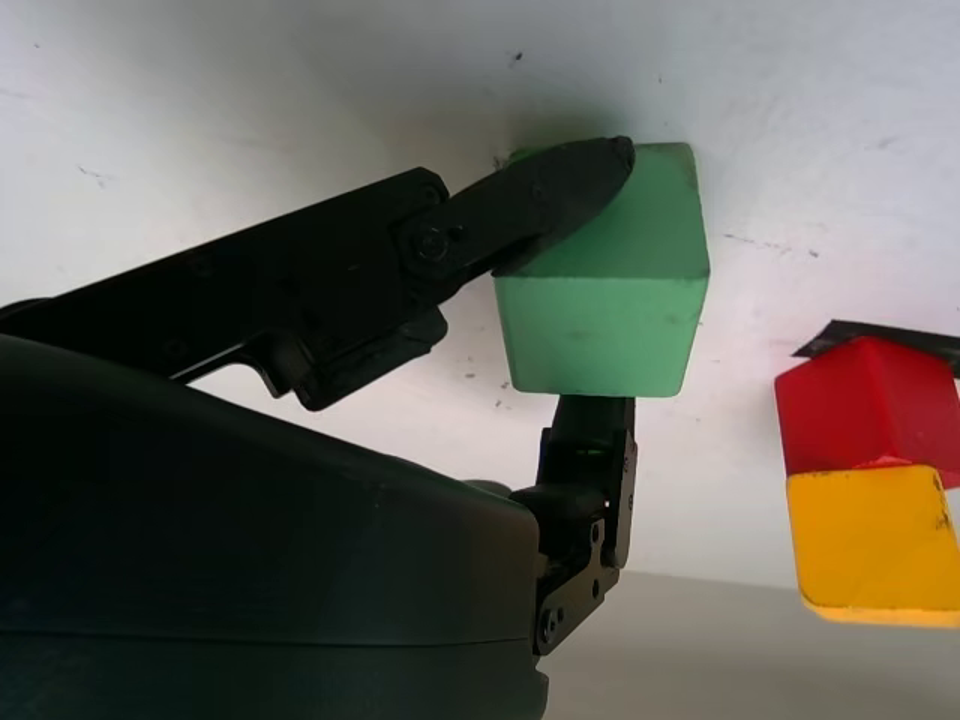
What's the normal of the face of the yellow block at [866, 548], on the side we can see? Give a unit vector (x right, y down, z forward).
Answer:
[-0.59, -0.44, -0.68]
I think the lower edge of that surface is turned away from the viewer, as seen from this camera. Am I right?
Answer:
No
